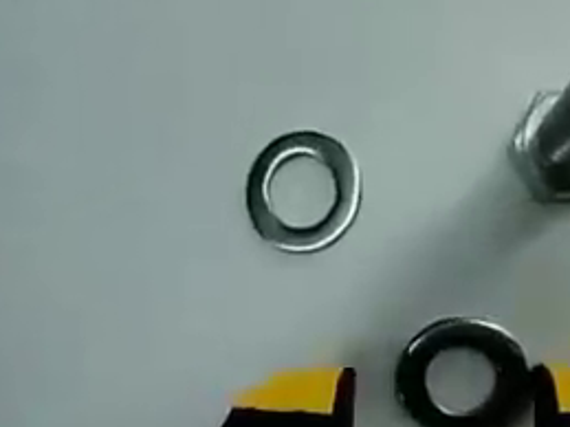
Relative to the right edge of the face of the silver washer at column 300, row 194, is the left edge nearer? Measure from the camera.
no

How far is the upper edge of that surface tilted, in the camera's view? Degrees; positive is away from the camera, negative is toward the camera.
8

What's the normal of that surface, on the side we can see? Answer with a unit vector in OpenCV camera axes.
x=-0.33, y=-0.09, z=-0.94

